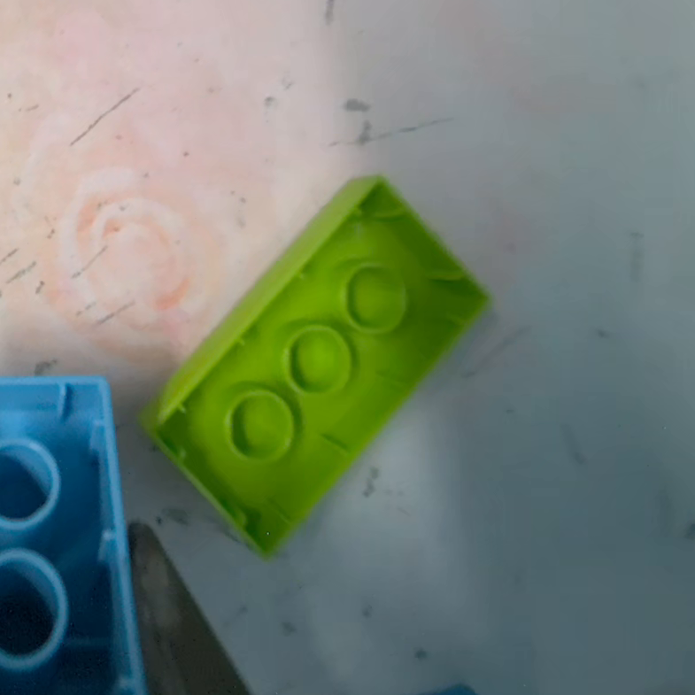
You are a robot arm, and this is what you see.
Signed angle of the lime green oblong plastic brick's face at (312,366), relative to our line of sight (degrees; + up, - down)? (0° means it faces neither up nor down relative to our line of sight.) -10
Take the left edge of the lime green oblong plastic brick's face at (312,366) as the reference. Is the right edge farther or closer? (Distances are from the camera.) farther
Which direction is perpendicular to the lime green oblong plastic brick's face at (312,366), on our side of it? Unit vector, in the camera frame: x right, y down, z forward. (0.52, 0.13, -0.84)
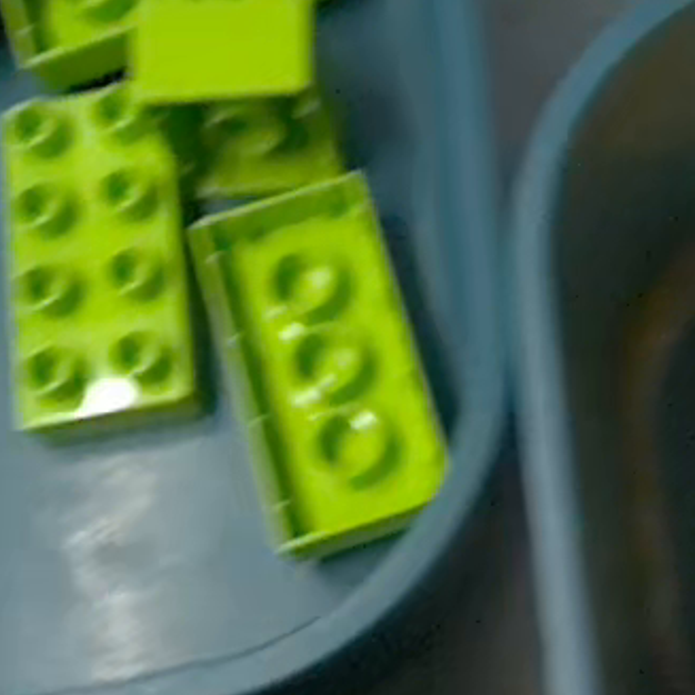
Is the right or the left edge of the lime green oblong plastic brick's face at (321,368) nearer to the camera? the right edge
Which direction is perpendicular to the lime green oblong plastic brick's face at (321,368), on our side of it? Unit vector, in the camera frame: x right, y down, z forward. (-0.29, -0.39, -0.87)
